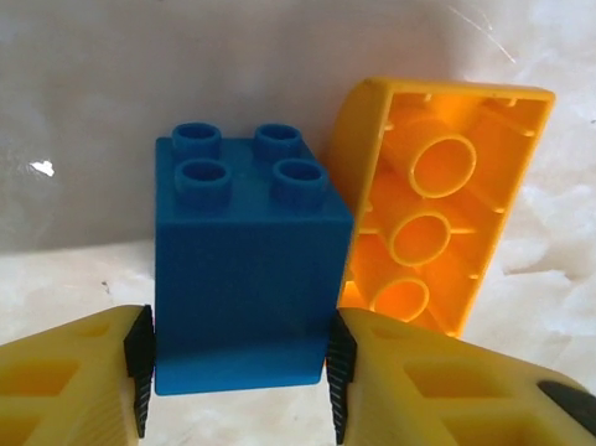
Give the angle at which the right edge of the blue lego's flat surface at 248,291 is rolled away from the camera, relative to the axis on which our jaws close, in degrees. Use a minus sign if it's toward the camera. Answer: 7
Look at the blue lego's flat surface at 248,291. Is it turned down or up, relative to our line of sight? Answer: down
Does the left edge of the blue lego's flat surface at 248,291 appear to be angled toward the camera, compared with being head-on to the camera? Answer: yes
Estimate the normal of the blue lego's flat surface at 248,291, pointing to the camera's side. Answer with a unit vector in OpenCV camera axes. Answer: x=0.23, y=0.55, z=-0.80
